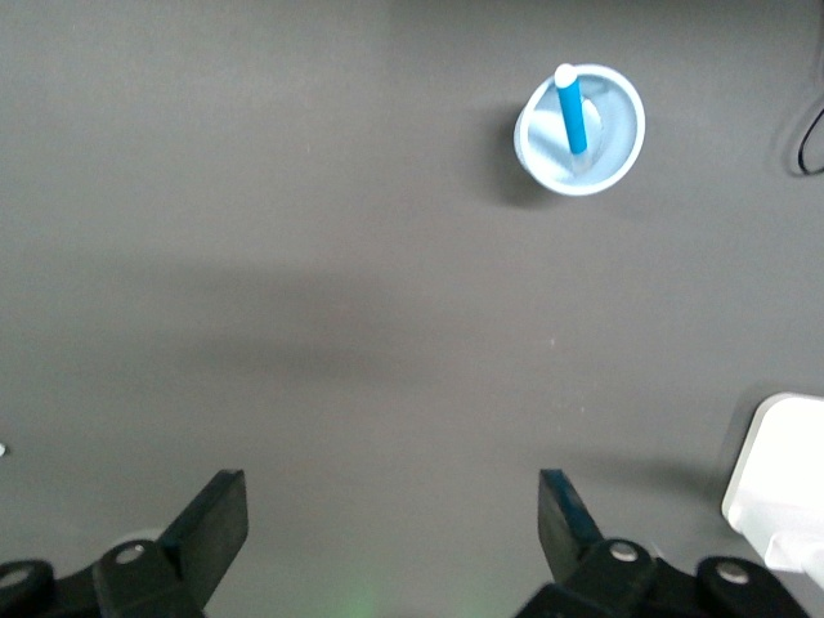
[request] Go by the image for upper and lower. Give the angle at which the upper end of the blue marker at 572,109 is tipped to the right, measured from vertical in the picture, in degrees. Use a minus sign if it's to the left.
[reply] -11
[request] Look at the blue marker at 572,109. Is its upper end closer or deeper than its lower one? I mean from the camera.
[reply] closer
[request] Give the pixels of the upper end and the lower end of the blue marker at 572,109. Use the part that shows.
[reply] 563,63 and 580,153
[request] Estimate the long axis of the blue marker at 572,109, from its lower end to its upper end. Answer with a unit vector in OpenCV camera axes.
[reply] (-0.40, -0.28, -0.87)
